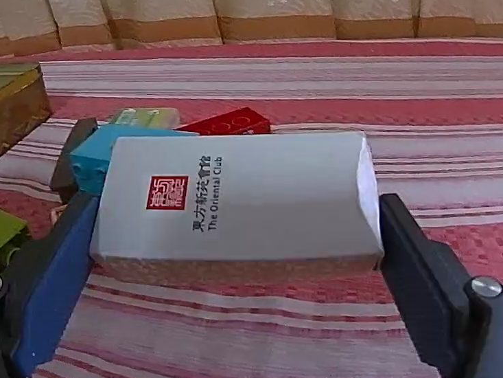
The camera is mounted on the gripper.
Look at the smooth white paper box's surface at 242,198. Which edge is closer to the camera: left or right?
right
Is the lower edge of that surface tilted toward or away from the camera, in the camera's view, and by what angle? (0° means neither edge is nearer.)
28 degrees toward
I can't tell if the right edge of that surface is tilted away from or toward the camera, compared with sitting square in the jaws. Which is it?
toward
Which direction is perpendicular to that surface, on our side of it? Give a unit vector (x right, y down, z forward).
(-0.11, -0.48, -0.87)
